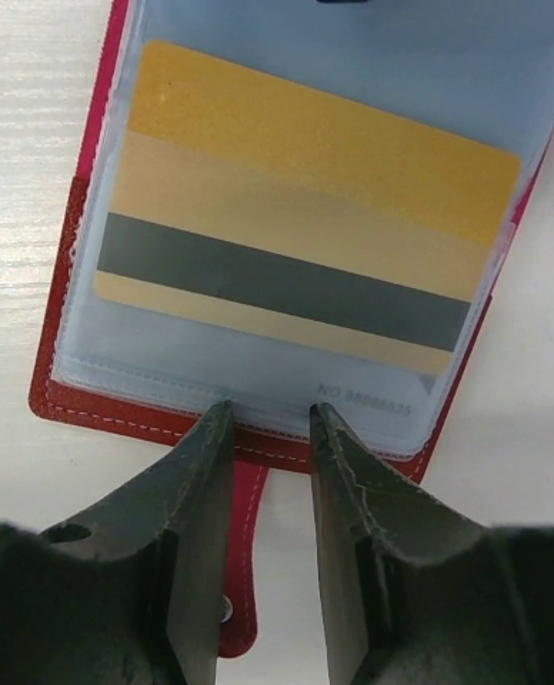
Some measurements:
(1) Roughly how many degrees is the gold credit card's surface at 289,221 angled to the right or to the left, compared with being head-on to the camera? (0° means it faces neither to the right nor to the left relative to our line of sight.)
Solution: Right by 8°
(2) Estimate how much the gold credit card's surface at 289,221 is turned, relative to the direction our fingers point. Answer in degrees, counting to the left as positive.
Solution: -8
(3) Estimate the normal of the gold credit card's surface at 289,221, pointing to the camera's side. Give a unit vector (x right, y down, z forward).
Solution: [0.12, 0.31, -0.94]
